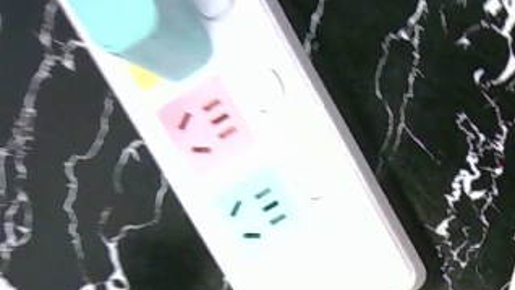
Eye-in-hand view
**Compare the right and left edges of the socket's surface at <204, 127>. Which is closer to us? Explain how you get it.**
Normal (right, down, forward): [-0.42, -0.12, -0.90]
Result: The right edge

